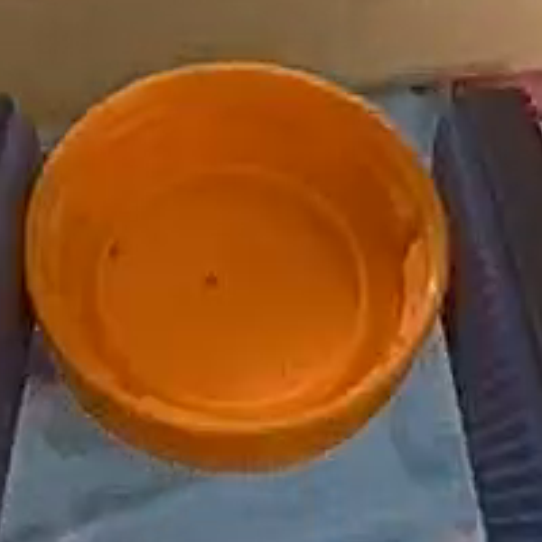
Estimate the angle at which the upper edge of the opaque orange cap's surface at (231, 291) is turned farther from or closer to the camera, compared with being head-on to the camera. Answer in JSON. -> {"direction": "farther", "degrees": 14}
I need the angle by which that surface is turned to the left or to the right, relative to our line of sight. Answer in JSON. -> {"direction": "right", "degrees": 5}
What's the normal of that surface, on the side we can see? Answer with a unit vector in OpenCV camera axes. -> [0.10, -0.26, -0.96]
